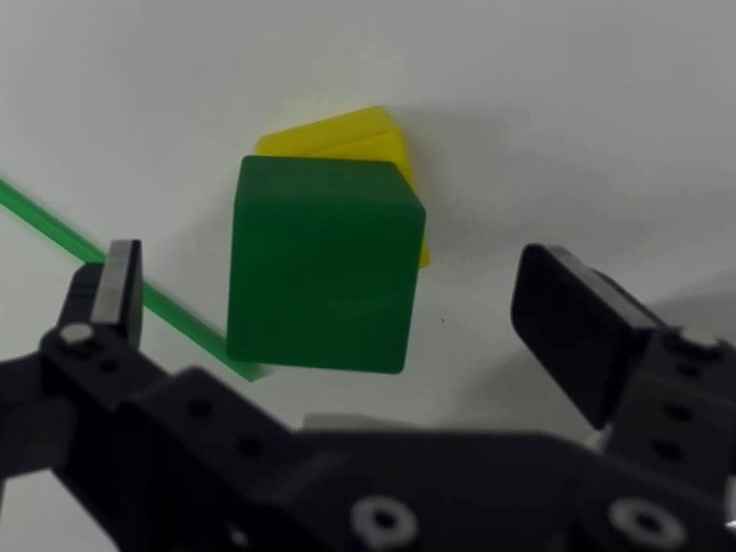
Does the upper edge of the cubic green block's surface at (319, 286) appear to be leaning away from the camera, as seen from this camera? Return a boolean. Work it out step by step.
Normal (right, down, forward): x=0.07, y=0.38, z=-0.92
Result: false

